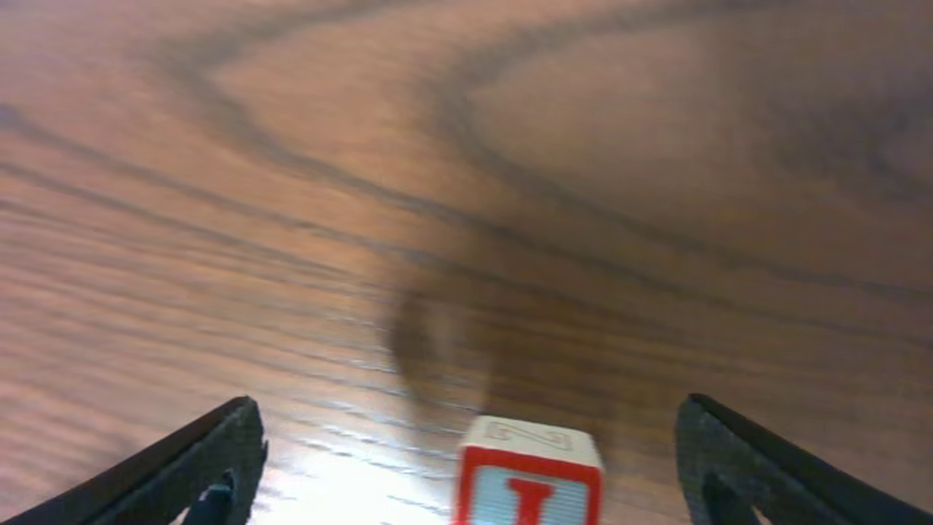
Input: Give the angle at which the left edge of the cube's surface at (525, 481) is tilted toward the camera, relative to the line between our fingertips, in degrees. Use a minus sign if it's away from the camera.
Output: -7
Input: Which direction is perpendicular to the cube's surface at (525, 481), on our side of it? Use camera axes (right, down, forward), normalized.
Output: x=-0.12, y=-0.14, z=-0.98
